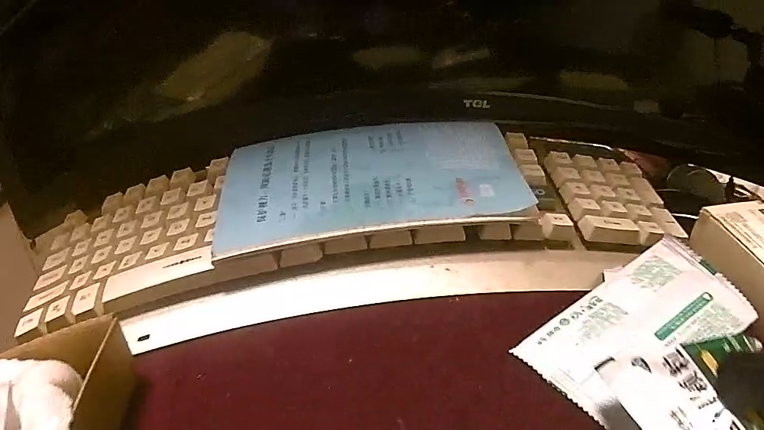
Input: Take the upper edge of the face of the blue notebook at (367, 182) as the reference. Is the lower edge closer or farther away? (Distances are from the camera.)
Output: closer
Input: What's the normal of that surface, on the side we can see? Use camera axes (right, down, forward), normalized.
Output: (0.00, -0.75, -0.67)
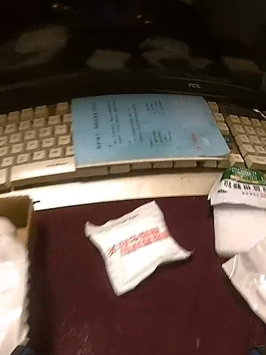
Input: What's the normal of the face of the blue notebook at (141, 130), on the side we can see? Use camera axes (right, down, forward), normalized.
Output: (0.10, -0.51, -0.85)
